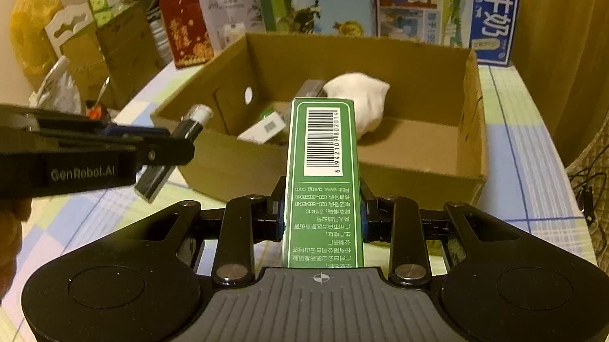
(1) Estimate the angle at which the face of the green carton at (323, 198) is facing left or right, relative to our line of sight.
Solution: 0 degrees
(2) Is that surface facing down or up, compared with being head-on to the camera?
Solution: up
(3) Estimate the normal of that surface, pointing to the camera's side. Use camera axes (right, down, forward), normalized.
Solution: (-0.05, -0.47, -0.88)
